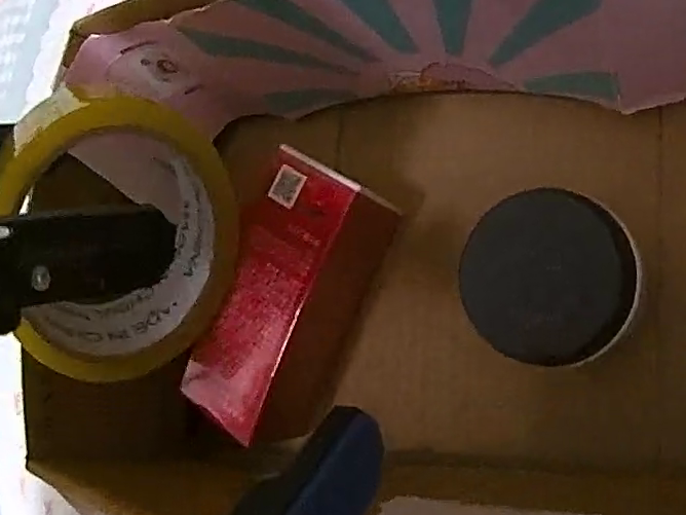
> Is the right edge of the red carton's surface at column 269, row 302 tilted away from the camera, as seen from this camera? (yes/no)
No
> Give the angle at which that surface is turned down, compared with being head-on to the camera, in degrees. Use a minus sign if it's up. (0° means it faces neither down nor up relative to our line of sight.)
-5
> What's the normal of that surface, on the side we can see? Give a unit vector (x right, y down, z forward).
x=-0.45, y=-0.13, z=-0.88
